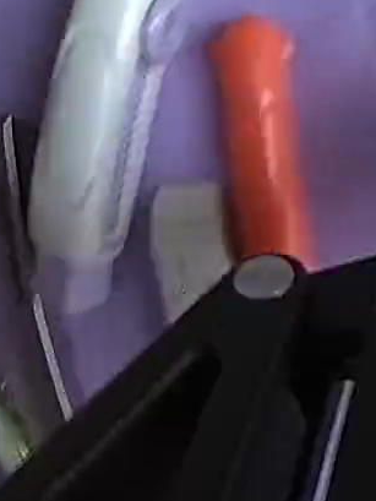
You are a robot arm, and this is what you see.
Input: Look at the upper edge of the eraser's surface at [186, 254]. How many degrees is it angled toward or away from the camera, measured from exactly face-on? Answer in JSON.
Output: {"direction": "toward", "degrees": 2}
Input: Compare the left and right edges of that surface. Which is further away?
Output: left
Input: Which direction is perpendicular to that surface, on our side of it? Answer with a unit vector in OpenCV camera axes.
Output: x=-0.39, y=0.03, z=-0.92
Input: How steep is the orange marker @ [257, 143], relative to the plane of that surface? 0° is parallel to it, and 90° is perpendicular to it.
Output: 6 deg
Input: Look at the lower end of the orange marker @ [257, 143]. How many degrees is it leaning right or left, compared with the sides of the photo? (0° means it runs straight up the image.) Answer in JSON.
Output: {"direction": "right", "degrees": 5}
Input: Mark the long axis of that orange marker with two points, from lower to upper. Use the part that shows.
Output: [272, 269] and [249, 16]
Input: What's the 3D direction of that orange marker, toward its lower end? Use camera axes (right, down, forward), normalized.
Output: x=0.08, y=0.99, z=0.11
